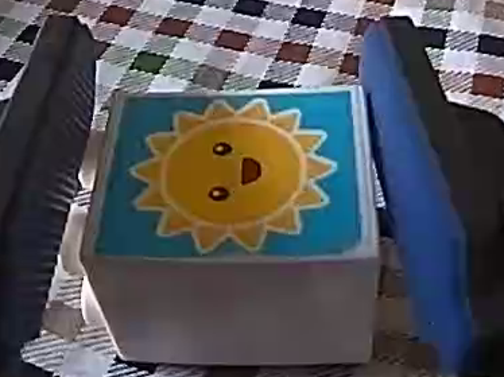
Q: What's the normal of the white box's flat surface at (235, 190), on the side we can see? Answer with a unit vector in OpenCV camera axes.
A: [-0.03, -0.47, -0.88]
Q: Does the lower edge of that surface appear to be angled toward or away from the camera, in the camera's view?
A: Toward
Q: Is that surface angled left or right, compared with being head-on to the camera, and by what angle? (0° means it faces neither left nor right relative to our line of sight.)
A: Left by 3 degrees
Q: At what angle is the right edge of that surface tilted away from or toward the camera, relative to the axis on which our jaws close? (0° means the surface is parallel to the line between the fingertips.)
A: Toward by 4 degrees
